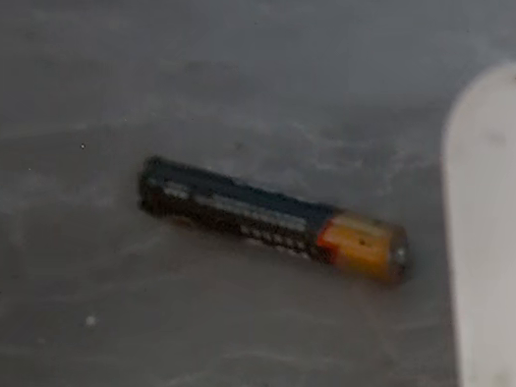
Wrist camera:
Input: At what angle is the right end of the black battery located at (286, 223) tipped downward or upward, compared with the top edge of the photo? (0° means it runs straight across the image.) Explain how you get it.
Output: Ends: right (409, 260); left (137, 177)
Result: 17 degrees down
